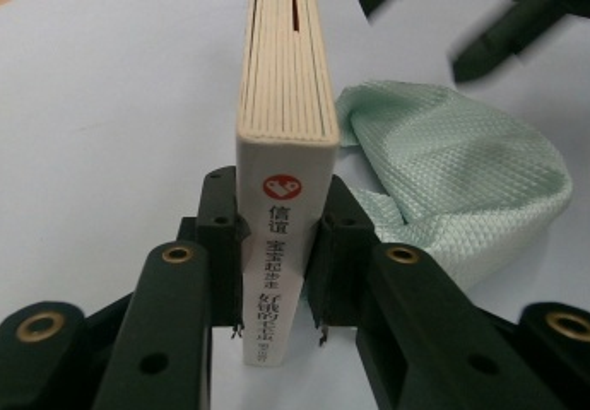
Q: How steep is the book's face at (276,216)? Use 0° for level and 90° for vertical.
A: 81°.
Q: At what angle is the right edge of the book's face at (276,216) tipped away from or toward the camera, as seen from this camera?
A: Away by 3°.
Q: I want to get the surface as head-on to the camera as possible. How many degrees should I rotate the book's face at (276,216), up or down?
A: Turn it up by 46°.
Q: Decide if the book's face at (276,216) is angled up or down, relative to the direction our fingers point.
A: Down.
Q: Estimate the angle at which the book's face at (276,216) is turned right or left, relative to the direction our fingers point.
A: Left by 1°.
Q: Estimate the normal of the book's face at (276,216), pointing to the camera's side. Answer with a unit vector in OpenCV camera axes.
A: [0.07, 0.70, -0.71]
